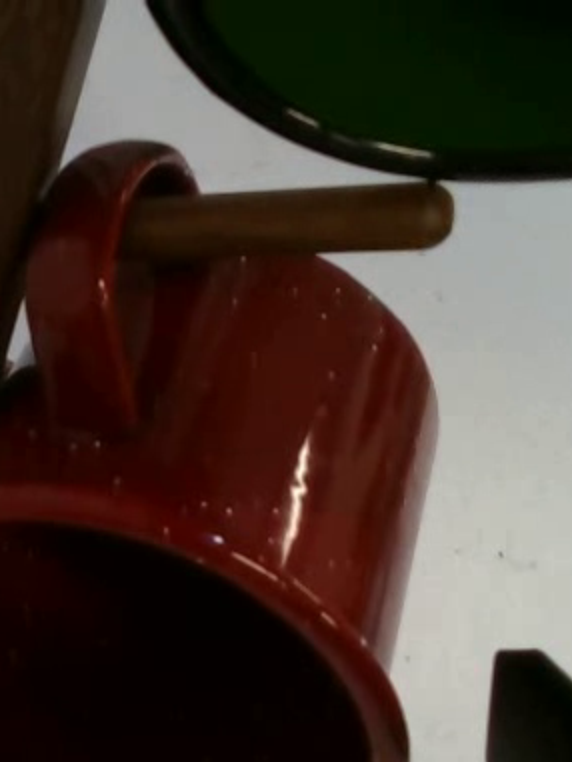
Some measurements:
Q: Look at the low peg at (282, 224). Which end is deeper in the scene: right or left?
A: Left
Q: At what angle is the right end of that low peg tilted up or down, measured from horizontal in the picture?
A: Up by 3 deg
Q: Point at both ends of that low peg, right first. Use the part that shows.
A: (452, 214) and (124, 232)
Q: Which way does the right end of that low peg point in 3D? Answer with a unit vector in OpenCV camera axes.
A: x=0.94, y=0.03, z=-0.34
